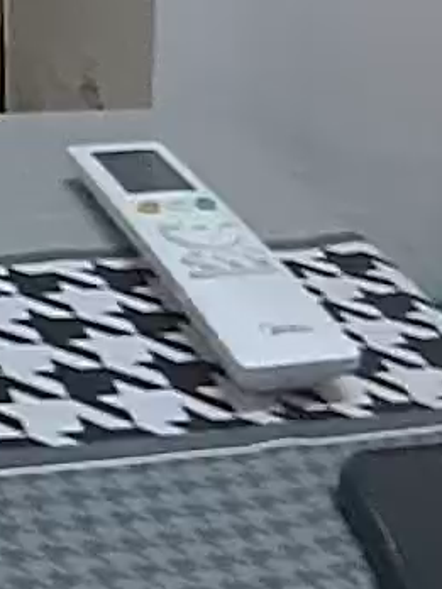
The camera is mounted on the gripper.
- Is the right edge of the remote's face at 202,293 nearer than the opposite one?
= No
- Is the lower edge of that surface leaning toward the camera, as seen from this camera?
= Yes
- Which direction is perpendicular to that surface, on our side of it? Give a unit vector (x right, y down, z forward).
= (0.12, -0.87, -0.48)
